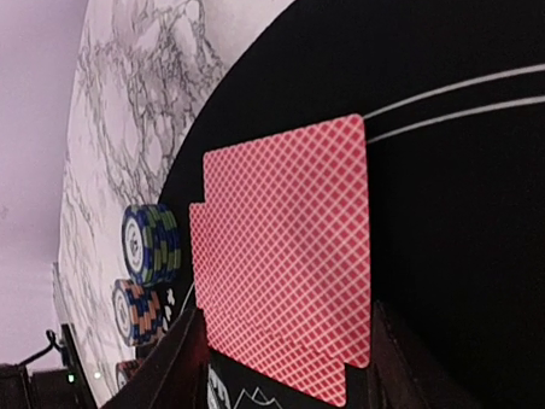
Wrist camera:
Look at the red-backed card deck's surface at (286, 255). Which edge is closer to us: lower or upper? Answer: the upper edge
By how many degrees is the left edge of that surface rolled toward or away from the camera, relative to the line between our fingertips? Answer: away from the camera by 52 deg
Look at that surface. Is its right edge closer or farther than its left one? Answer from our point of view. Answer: closer
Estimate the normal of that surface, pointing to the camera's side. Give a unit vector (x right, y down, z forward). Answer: [-0.81, 0.08, -0.58]
